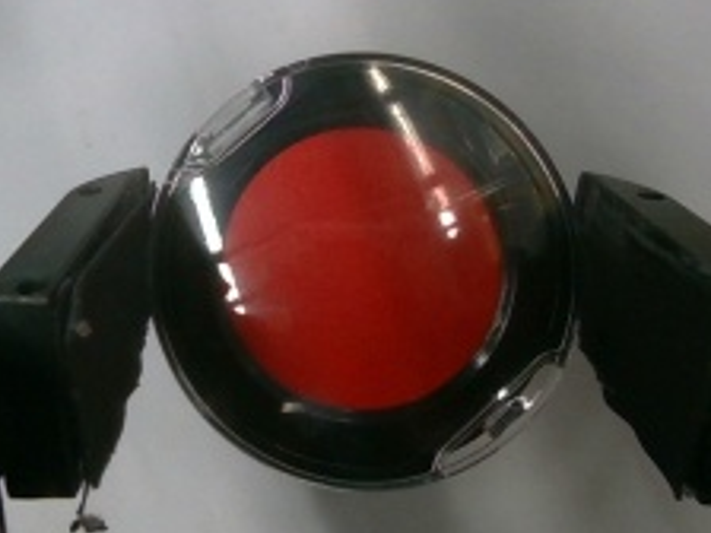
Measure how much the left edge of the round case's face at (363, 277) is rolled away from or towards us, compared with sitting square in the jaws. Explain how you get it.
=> Normal (right, down, forward): [0.04, -0.02, -1.00]
Line between the fingertips: [1.00, 0.00, 0.10]
Result: 3° away
